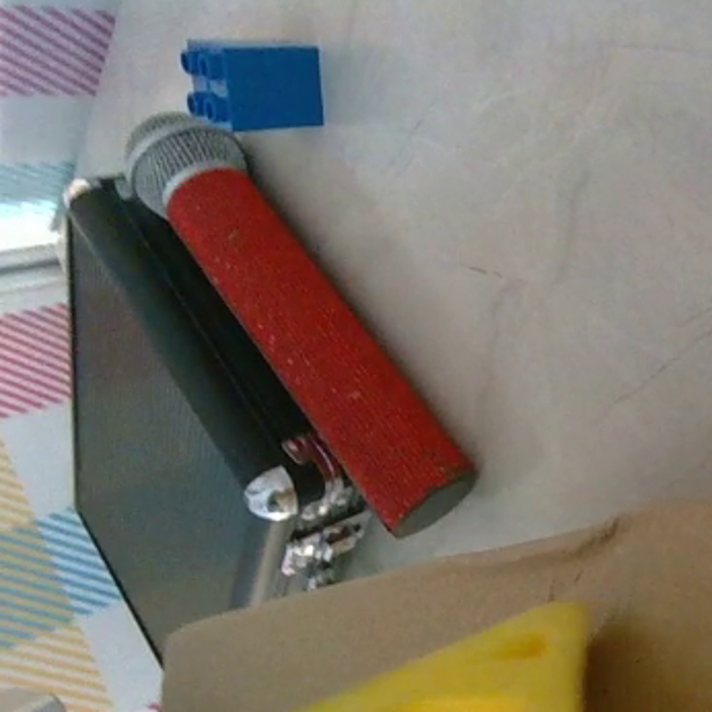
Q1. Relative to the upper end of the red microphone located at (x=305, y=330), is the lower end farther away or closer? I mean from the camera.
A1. Closer

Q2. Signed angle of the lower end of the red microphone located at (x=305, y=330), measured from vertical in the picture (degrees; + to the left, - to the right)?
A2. -36

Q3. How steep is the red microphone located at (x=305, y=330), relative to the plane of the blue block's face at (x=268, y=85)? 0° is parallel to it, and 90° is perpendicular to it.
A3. 60°

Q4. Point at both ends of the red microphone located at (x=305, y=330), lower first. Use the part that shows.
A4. (x=441, y=516) and (x=150, y=118)

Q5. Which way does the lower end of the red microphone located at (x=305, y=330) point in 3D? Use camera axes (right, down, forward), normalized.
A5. (0.52, 0.73, -0.46)

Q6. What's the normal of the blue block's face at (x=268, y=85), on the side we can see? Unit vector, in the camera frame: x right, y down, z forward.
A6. (0.54, 0.33, -0.78)

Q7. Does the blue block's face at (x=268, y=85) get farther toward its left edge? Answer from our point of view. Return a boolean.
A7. False

